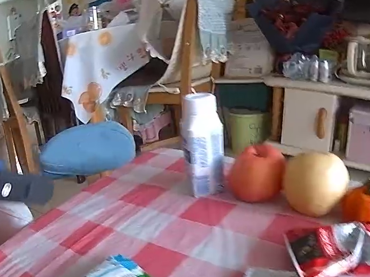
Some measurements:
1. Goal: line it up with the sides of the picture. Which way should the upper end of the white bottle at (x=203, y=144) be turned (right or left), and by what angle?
turn it 6 deg right
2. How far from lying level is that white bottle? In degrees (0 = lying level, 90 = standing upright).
86 deg
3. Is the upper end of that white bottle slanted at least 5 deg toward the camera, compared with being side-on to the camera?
yes
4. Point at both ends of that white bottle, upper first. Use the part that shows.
(x=198, y=93) and (x=209, y=195)
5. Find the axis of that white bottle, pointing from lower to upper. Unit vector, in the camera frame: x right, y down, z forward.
[-0.13, -0.96, -0.25]
